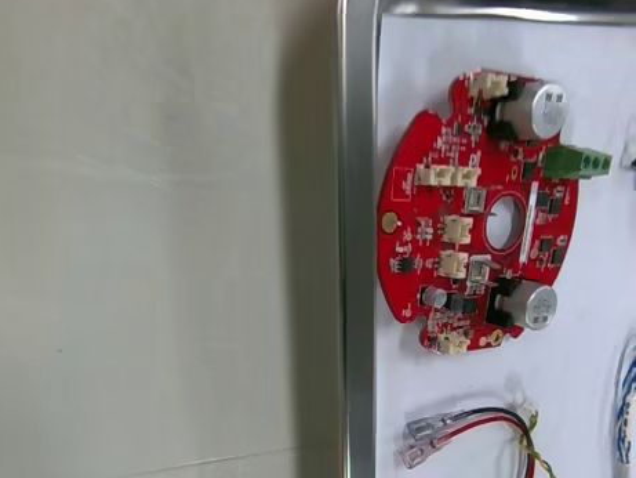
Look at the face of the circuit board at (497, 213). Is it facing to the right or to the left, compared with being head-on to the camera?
right
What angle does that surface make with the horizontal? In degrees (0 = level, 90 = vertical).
5°
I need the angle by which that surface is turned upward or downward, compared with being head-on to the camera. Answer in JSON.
{"direction": "down", "degrees": 11}
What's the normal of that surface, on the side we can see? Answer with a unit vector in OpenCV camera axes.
[0.44, 0.15, -0.89]
